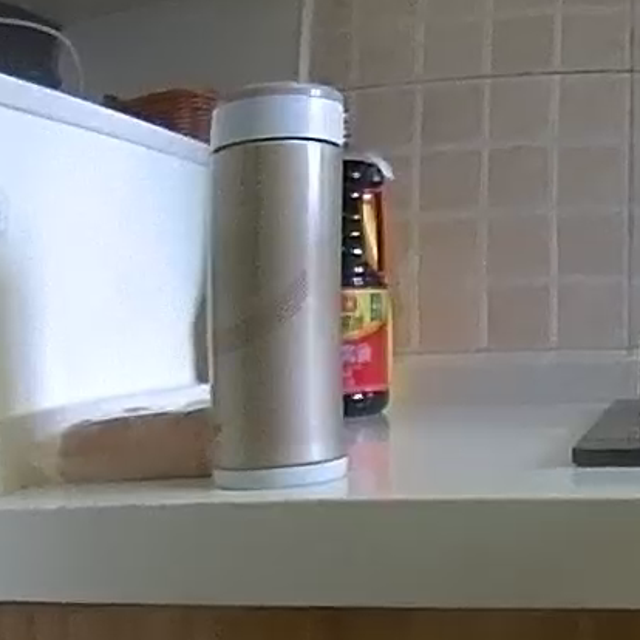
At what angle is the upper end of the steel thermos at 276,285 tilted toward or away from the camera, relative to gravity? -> 0°
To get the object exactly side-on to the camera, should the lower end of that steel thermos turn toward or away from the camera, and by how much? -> turn it away from the camera by 3°
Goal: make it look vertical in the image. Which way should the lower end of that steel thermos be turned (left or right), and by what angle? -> turn it left by 1°
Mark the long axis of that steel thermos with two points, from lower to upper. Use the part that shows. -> 284,488 and 280,82
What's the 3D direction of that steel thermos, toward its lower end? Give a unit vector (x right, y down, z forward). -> [0.04, 1.00, -0.01]
